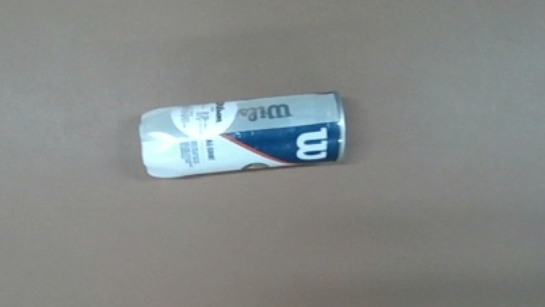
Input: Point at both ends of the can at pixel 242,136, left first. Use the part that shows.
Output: 141,147 and 345,124
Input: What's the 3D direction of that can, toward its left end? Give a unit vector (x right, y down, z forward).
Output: (-0.99, 0.10, -0.06)
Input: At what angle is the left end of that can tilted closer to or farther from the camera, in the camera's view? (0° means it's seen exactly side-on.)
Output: 1 degree closer to the camera.
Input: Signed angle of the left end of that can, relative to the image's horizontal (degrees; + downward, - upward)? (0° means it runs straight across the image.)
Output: 6
